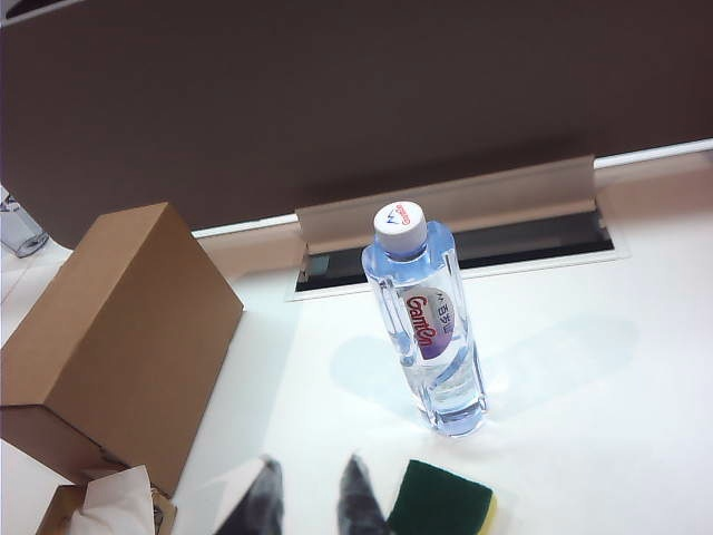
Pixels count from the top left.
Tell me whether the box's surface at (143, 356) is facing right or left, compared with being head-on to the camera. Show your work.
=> Normal (right, down, forward): x=0.94, y=-0.12, z=-0.31
Result: Right.
